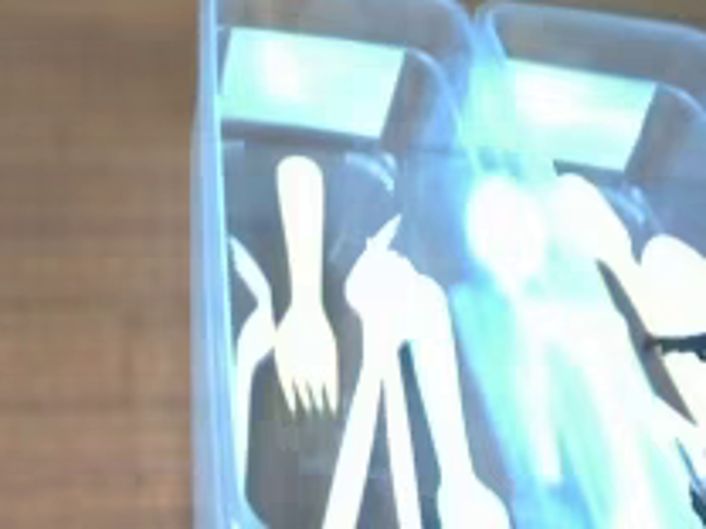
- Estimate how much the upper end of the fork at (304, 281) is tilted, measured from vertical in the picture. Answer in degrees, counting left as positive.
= 2
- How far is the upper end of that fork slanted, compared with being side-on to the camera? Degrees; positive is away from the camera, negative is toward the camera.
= 46
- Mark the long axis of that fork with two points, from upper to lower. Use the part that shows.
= (300, 157) and (309, 412)
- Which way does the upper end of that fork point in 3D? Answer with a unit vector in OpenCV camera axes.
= (-0.05, -0.69, 0.72)
